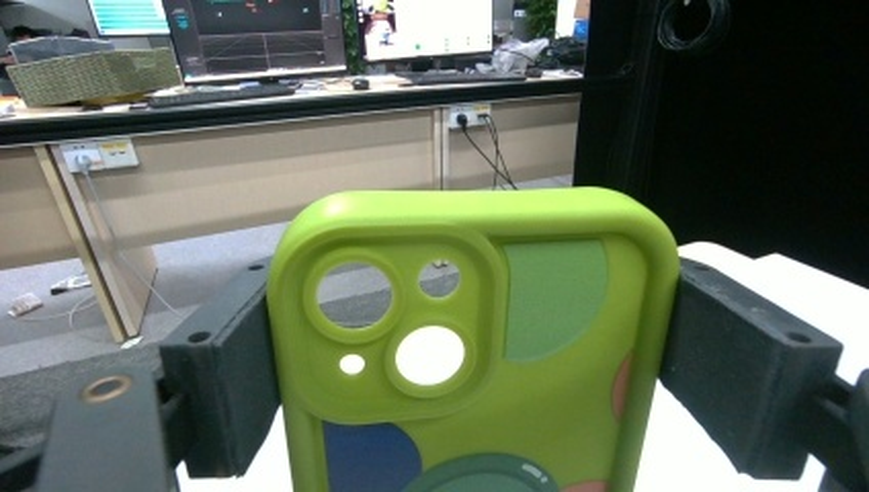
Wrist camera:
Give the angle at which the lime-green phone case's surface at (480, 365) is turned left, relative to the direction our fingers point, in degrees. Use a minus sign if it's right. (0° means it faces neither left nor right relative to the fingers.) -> -6
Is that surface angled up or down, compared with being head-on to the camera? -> down
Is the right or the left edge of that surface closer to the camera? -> left
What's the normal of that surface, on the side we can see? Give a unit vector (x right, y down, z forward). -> [0.11, 0.28, -0.96]
